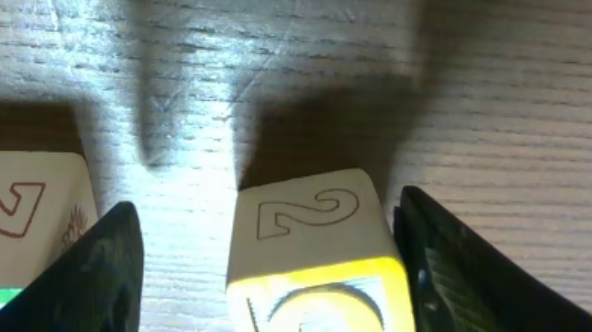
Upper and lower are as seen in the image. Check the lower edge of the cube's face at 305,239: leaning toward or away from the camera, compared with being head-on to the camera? toward
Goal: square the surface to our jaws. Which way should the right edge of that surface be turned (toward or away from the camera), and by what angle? turn it away from the camera by 13 degrees
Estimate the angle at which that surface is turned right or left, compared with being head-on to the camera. left by 12 degrees
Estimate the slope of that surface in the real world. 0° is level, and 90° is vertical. 86 degrees
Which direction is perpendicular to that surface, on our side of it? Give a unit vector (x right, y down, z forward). (-0.18, -0.72, -0.67)
